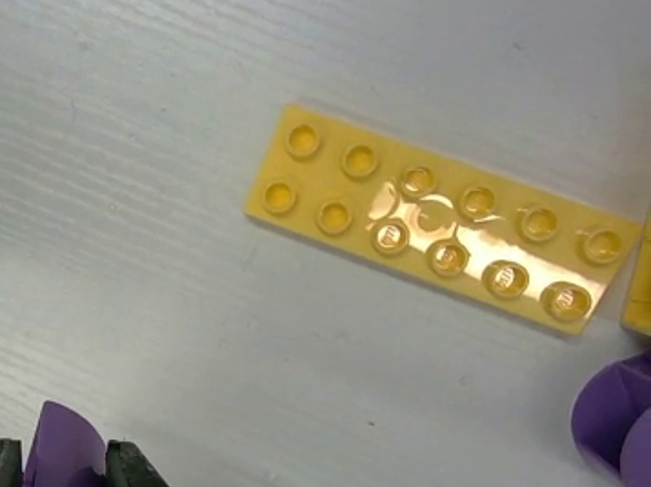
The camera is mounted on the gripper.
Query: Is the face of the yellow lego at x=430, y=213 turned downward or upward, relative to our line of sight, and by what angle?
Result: 3° downward
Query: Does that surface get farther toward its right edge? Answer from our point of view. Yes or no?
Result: yes
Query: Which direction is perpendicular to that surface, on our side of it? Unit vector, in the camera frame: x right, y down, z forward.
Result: (0.08, 0.08, -0.99)
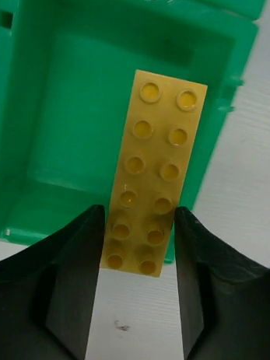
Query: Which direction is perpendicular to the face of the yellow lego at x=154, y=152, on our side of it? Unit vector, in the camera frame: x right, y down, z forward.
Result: (-0.04, 0.30, -0.95)
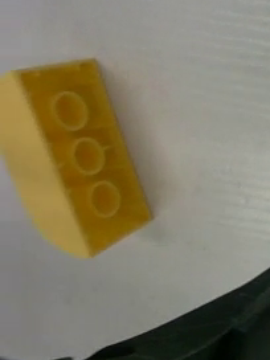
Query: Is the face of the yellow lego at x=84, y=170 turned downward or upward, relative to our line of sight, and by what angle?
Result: 1° upward
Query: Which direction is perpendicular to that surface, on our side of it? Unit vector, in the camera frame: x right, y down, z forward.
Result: (0.60, -0.01, -0.80)
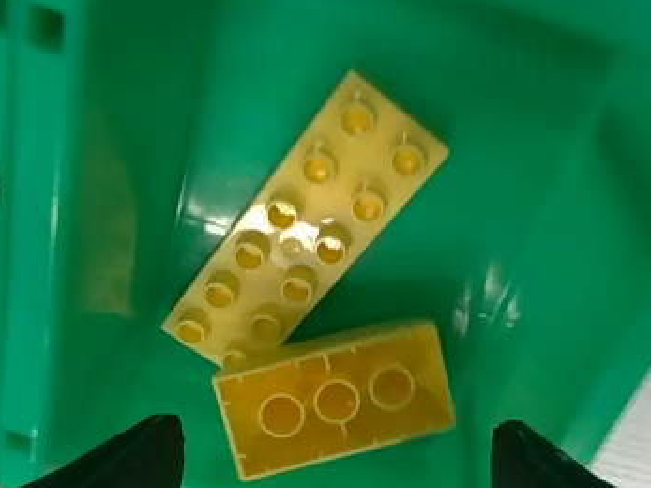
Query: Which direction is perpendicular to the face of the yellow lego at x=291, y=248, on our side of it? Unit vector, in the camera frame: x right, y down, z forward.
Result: (-0.07, 0.40, -0.91)
